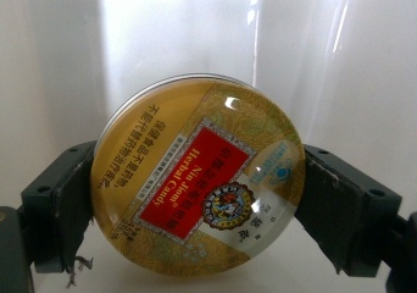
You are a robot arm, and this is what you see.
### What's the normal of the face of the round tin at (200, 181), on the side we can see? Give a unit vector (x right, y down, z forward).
(0.21, 0.28, -0.94)

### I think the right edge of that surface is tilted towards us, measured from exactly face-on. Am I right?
no

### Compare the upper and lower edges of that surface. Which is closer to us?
upper

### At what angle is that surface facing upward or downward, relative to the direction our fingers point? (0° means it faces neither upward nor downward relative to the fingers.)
2° up

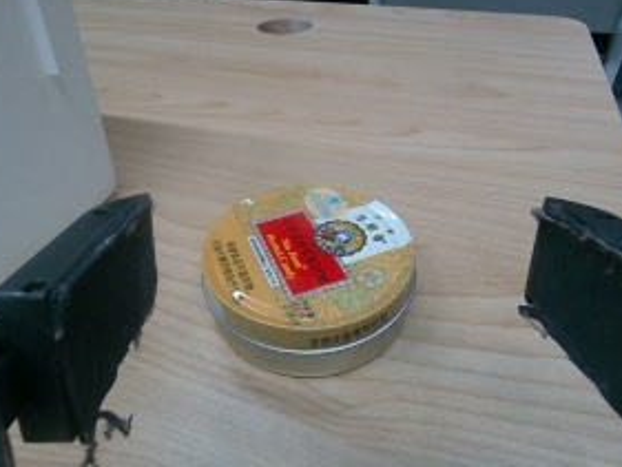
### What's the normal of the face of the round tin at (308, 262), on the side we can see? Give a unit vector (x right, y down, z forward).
(-0.01, -0.75, -0.66)

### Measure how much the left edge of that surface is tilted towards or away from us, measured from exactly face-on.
1° away

